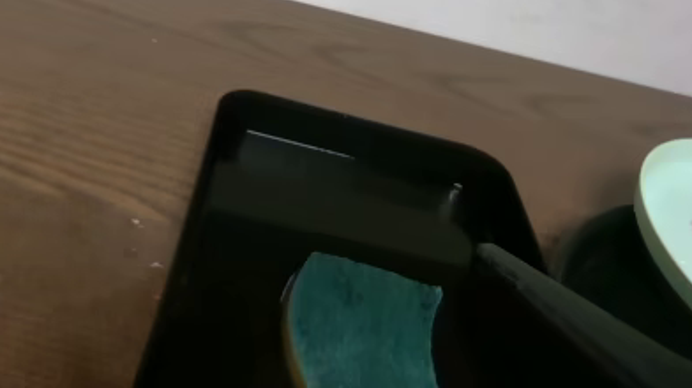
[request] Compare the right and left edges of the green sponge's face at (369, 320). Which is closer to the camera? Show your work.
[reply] Normal (right, down, forward): (0.33, -0.61, -0.72)
Result: left
